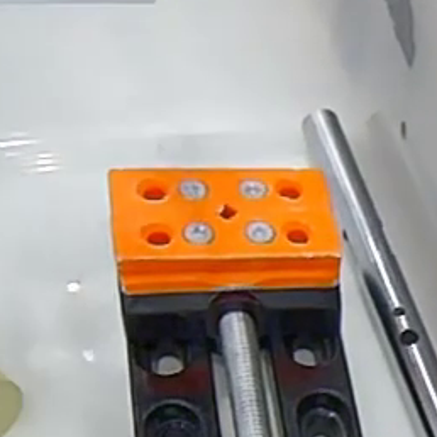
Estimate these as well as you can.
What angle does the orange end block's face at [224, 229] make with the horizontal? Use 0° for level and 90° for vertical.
5 deg
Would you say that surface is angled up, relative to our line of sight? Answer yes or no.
yes
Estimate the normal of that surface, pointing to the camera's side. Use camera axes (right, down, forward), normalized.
(-0.03, -0.62, -0.78)
